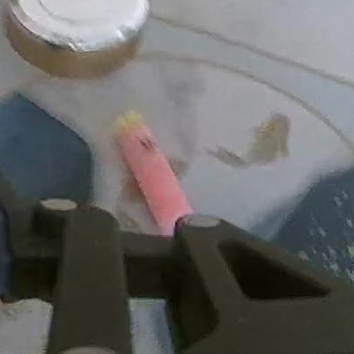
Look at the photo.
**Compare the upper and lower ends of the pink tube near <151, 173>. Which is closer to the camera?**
the lower end

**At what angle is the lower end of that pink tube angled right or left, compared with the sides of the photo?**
right by 28 degrees

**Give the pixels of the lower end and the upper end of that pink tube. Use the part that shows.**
<181, 229> and <120, 117>

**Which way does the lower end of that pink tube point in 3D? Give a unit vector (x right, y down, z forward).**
x=0.48, y=0.82, z=-0.32

